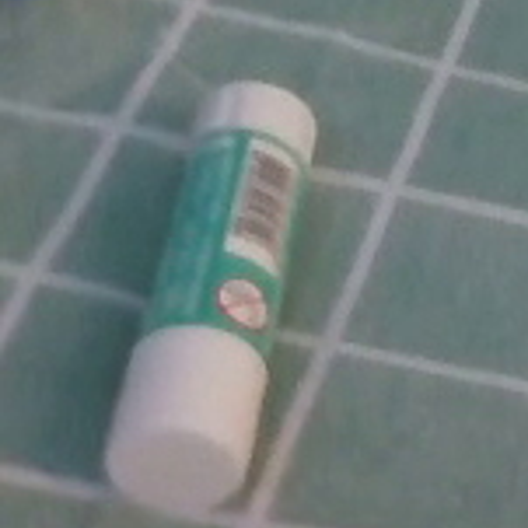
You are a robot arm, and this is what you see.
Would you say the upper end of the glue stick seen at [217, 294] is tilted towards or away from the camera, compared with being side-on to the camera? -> Away
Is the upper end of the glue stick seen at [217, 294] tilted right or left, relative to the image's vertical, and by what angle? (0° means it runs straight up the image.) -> Right by 14°
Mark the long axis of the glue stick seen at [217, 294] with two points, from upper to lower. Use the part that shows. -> [268, 85] and [164, 510]
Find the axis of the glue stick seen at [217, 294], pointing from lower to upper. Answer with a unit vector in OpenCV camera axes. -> (0.14, -0.70, 0.70)
